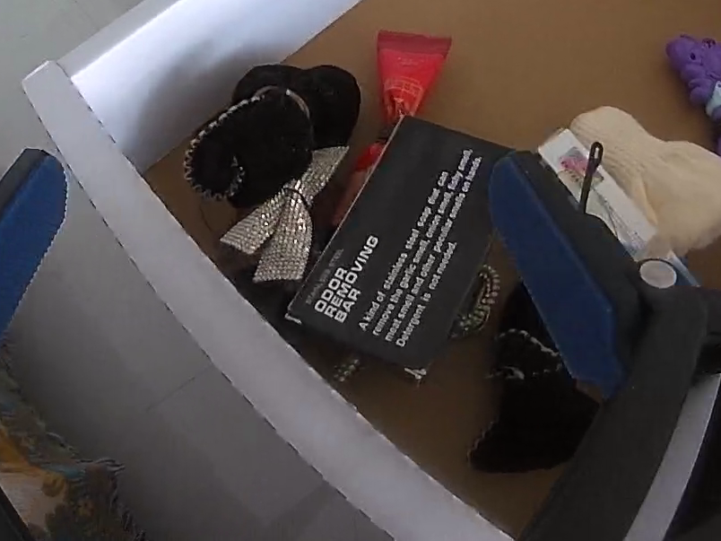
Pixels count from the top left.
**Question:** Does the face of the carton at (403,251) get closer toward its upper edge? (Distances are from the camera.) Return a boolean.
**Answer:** false

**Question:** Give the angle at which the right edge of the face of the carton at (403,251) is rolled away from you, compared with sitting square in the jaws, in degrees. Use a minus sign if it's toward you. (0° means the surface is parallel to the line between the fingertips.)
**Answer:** -11

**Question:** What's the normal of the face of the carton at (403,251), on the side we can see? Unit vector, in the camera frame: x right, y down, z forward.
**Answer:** [-0.04, -0.29, -0.96]

